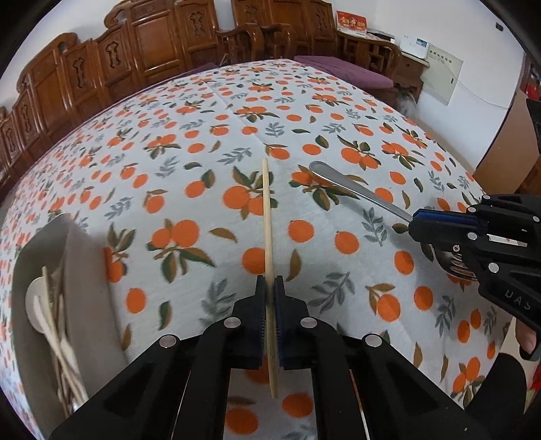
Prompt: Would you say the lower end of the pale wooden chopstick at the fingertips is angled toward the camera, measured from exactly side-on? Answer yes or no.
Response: yes

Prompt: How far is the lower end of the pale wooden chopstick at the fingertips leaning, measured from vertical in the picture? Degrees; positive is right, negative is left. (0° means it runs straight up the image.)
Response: 2

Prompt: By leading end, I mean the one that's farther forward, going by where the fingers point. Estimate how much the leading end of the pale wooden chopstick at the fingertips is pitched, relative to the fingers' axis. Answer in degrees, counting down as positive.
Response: -41

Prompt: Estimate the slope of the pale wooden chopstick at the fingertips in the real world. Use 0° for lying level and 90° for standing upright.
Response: 2°

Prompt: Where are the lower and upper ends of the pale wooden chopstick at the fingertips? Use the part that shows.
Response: [274, 398] and [265, 157]

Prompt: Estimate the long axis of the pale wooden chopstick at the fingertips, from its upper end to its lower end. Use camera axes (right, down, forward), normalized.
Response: (0.04, 0.80, -0.60)

